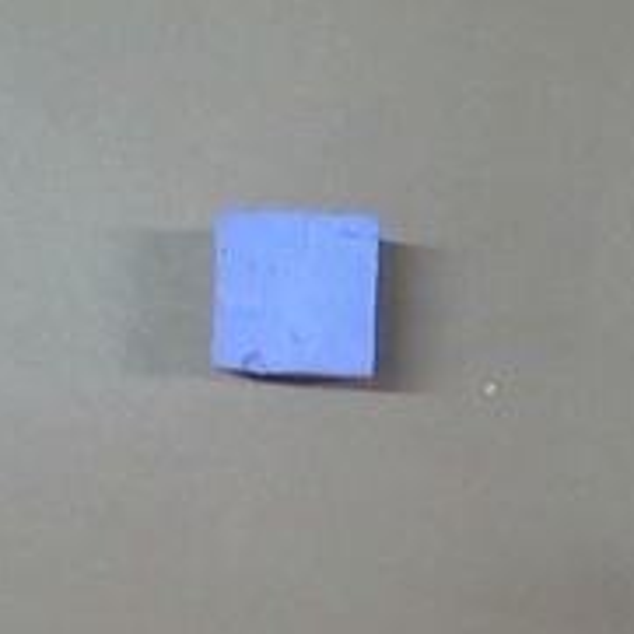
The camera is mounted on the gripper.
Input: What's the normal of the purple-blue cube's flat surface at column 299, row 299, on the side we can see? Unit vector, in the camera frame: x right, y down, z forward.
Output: (-0.01, -0.06, -1.00)
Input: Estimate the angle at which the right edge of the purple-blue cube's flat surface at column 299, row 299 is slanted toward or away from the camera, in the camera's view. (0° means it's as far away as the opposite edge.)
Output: 1 degree toward
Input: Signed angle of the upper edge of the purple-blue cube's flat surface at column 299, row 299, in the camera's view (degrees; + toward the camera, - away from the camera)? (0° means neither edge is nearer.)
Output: -4
